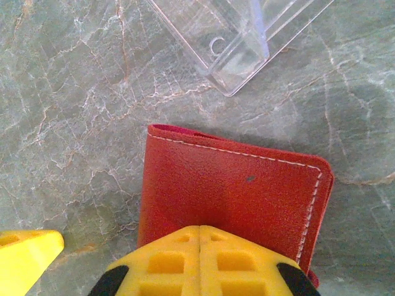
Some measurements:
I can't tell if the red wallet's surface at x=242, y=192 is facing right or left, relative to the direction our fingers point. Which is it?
left
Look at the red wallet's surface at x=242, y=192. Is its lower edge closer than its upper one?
no
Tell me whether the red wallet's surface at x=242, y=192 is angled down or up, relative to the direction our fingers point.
up
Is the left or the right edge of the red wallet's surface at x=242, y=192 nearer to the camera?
right
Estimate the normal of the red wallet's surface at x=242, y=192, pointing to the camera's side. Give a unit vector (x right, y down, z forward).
(-0.32, 0.11, -0.94)
